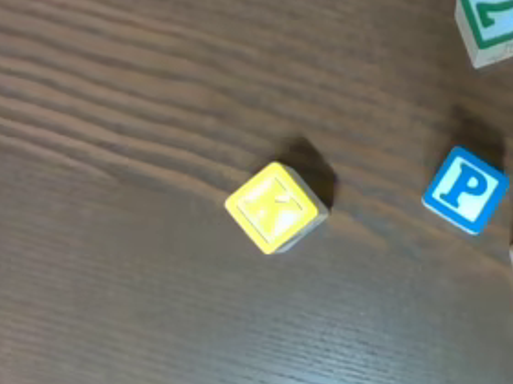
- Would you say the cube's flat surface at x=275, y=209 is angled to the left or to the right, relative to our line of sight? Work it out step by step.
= Normal (right, down, forward): [-0.27, -0.07, -0.96]
Result: To the left
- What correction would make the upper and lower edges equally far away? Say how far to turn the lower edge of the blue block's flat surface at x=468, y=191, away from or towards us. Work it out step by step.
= Normal (right, down, forward): [-0.27, -0.07, -0.96]
Result: Turn it away from us by 4 deg
